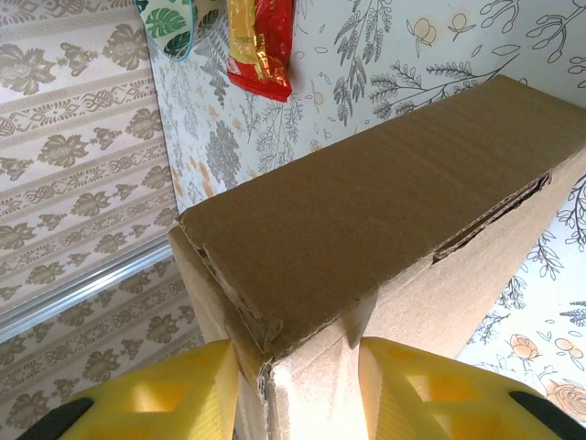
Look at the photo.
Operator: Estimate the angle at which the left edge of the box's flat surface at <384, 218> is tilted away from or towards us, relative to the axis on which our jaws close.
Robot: 2 degrees towards
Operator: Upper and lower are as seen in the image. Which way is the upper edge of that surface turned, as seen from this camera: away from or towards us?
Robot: away
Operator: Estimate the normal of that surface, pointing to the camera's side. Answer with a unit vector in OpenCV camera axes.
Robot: [0.01, -0.68, -0.73]
